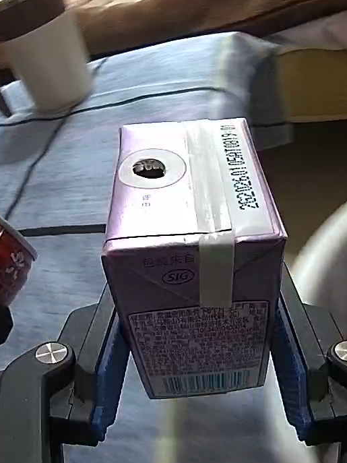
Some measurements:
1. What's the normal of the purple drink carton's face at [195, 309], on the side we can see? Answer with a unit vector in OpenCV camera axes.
x=0.02, y=0.66, z=-0.75
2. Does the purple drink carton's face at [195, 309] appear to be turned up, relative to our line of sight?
nope
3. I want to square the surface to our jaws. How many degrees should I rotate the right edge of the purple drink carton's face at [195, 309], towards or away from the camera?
turn it towards the camera by 3°
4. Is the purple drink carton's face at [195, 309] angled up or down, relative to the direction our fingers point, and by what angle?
down by 19°
